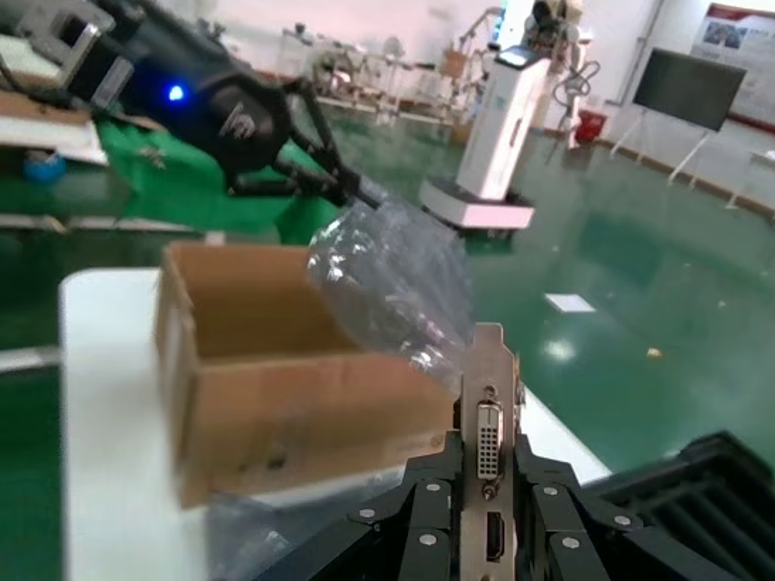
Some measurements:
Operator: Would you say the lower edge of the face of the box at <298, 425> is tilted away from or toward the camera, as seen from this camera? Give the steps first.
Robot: Normal (right, down, forward): x=0.40, y=0.50, z=-0.77
Result: away from the camera
